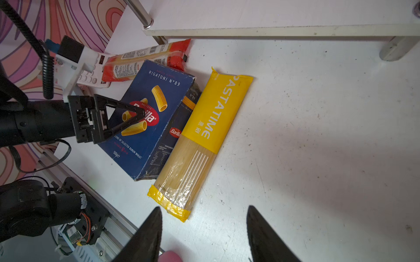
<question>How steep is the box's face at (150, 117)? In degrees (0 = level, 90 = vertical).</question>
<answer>2°</answer>
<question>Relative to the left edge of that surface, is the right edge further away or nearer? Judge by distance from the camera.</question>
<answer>nearer</answer>
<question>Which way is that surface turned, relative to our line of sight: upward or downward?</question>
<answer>up</answer>
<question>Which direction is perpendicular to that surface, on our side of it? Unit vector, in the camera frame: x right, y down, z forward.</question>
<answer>x=-0.31, y=-0.30, z=-0.90</answer>
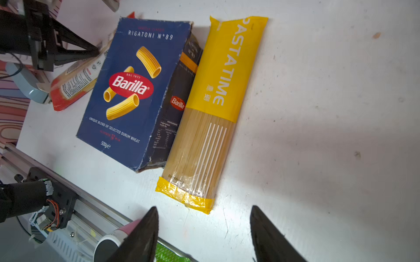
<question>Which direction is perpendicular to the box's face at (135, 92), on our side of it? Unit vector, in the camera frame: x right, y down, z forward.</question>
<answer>x=-0.27, y=-0.19, z=-0.94</answer>
